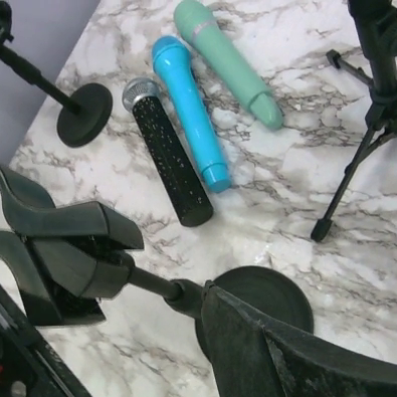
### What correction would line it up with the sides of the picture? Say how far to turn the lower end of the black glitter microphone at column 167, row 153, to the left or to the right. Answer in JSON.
{"turn": "left", "degrees": 26}

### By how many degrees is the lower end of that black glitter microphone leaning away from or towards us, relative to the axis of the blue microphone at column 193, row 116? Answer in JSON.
{"direction": "towards", "degrees": 3}

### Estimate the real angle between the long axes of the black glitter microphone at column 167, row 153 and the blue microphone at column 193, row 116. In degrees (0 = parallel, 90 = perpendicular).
6°

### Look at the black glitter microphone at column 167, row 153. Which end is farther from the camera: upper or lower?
upper

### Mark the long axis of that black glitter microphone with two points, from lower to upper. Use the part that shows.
column 202, row 223 and column 131, row 80

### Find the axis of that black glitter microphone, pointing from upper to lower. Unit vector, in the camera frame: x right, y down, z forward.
[0.38, 0.77, -0.51]

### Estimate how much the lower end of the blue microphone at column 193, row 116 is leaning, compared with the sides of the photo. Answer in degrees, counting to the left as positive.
-22

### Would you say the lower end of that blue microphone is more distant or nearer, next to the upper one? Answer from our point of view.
nearer

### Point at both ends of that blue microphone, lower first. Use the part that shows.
column 223, row 190 and column 160, row 38

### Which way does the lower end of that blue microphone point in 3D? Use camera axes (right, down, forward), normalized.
[0.31, 0.83, -0.46]

